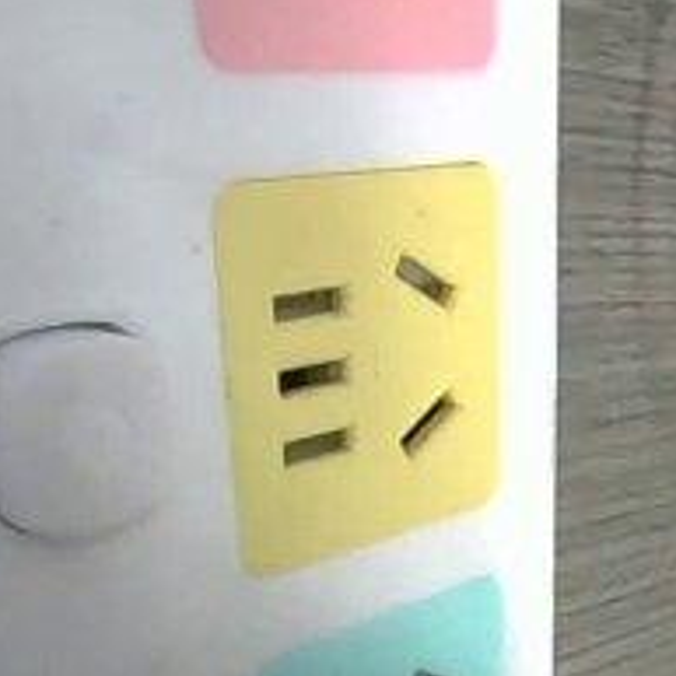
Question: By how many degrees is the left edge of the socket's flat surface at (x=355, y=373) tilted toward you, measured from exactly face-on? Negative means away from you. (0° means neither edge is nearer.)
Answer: 42

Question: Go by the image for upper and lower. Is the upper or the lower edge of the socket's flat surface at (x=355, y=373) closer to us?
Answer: Upper.

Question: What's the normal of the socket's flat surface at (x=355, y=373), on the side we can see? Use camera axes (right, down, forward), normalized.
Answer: [0.66, 0.12, -0.74]

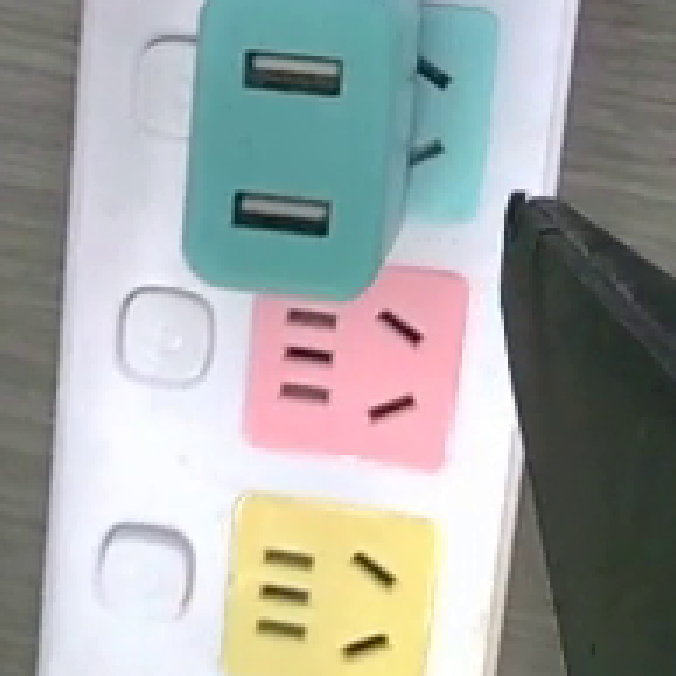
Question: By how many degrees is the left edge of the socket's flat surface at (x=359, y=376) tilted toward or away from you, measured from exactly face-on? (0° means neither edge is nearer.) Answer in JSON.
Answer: {"direction": "away", "degrees": 5}

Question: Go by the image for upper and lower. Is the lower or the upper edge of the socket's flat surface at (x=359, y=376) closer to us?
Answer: Upper.

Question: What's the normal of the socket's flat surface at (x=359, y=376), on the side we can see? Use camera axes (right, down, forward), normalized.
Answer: [-0.10, 0.31, -0.95]

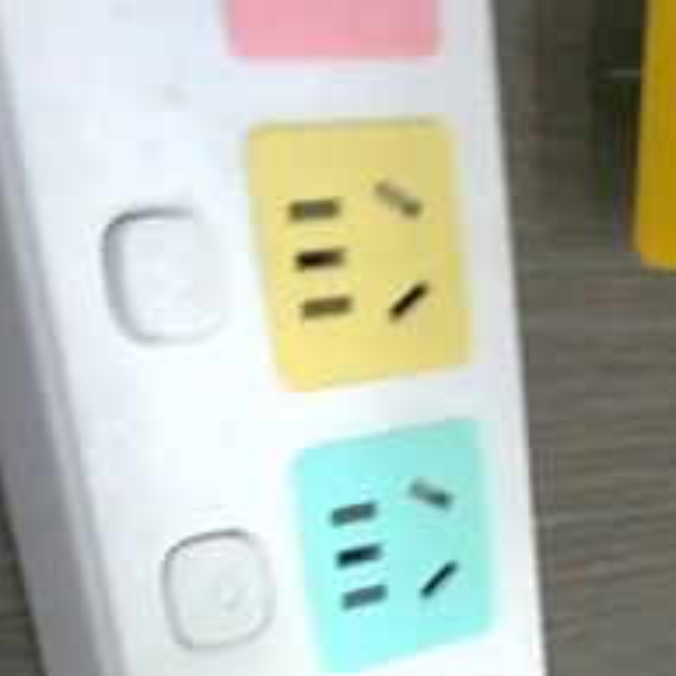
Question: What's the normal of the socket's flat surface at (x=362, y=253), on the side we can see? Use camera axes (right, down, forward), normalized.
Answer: [0.52, -0.03, -0.86]

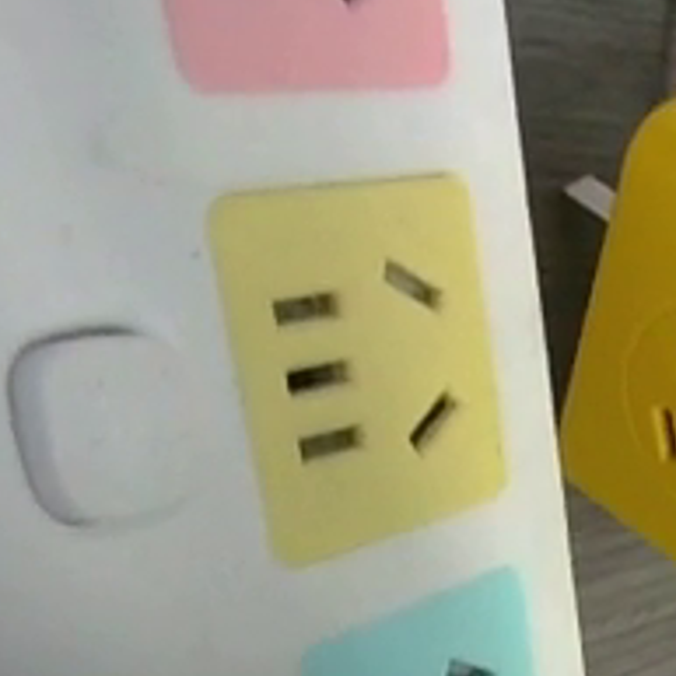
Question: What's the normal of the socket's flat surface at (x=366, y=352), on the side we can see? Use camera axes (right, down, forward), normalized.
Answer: [0.66, -0.07, -0.75]

